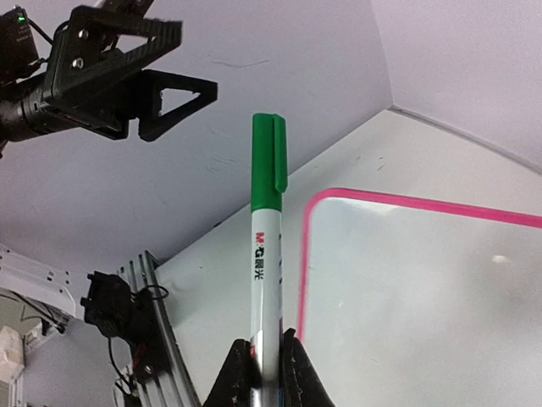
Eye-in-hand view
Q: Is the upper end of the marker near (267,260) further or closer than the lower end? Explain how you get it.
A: Ends: upper (269,114); lower (265,406)
Axis, lower to upper (right, down, forward): x=0.01, y=-0.93, z=0.36
Result: Further.
